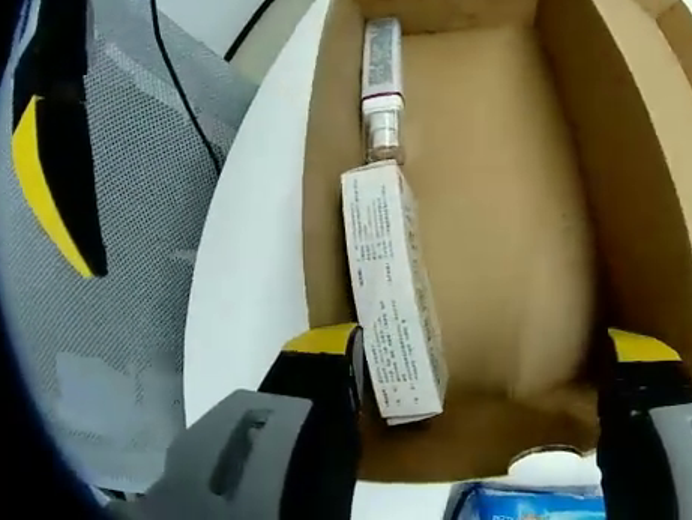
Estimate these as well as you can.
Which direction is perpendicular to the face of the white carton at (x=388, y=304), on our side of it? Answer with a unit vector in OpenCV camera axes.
(-0.32, -0.10, -0.94)
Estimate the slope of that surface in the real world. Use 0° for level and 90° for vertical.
2 degrees
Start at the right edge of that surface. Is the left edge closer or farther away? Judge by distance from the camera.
Farther away
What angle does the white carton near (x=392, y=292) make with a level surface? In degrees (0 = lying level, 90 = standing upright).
1 degree
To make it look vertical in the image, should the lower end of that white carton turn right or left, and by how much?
Turn it left by 11 degrees
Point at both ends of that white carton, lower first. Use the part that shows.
(x=422, y=420) and (x=374, y=162)
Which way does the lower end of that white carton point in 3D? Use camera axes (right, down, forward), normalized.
(0.11, 0.98, -0.14)
